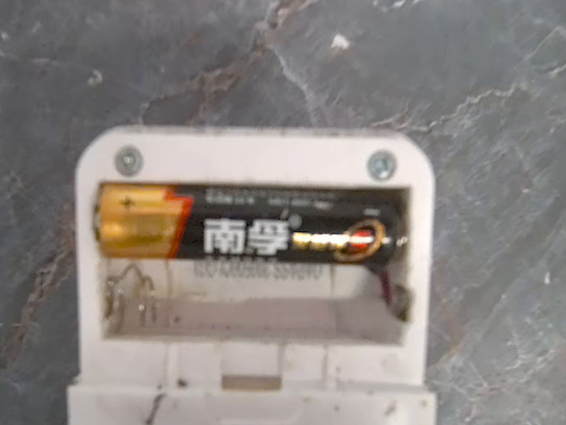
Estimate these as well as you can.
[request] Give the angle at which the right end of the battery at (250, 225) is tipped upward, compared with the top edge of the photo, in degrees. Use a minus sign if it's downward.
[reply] -3
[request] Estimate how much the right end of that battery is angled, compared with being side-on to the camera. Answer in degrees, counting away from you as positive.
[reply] 3
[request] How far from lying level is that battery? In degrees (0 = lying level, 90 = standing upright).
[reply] 10 deg
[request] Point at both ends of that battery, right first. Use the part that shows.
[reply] (405, 231) and (97, 218)
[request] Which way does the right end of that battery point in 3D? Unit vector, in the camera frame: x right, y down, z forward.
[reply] (0.99, 0.05, 0.11)
